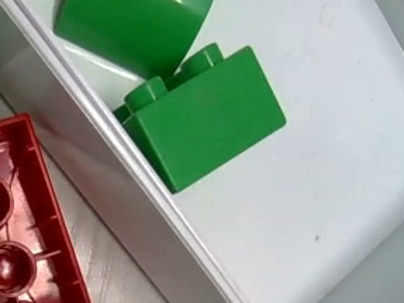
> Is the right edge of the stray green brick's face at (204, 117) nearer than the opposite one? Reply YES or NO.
NO
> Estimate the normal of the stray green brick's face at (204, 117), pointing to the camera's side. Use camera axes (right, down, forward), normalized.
(0.43, -0.17, -0.89)
